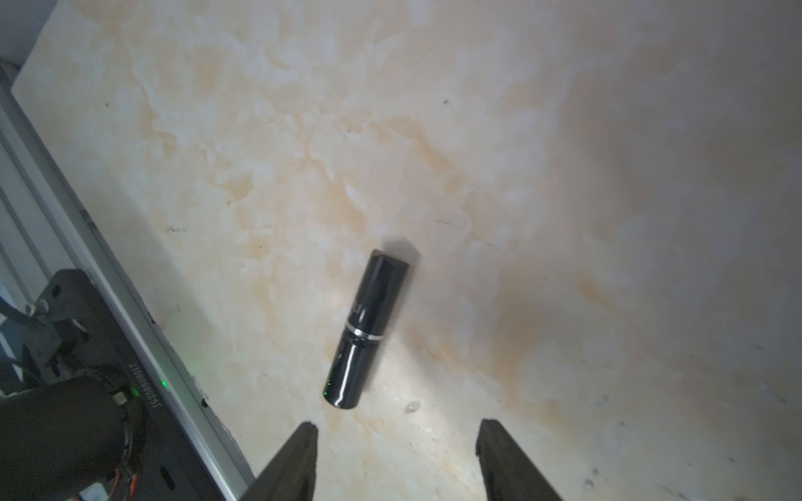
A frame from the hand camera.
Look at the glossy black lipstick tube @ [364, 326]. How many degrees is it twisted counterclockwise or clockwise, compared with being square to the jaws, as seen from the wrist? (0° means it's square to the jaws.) 22 degrees CW
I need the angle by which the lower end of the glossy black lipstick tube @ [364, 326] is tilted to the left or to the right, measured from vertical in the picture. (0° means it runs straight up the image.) 20 degrees left
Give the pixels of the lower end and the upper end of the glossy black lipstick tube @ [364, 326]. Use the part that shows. [336, 407] and [390, 255]
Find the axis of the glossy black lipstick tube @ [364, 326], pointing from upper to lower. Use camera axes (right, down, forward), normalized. x=-0.36, y=0.93, z=0.06
